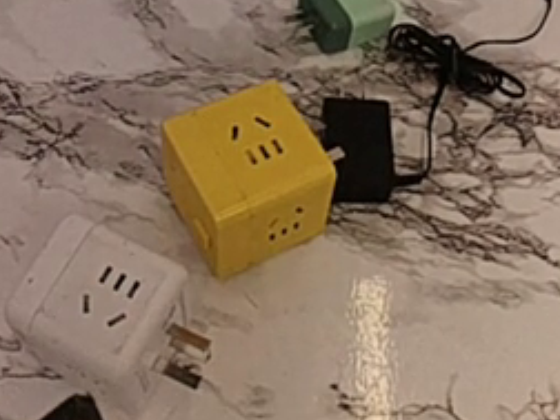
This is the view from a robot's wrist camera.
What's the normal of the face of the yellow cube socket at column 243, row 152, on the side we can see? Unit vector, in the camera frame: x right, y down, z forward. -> [0.08, -0.46, -0.89]
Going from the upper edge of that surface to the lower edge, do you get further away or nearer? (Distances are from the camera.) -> nearer
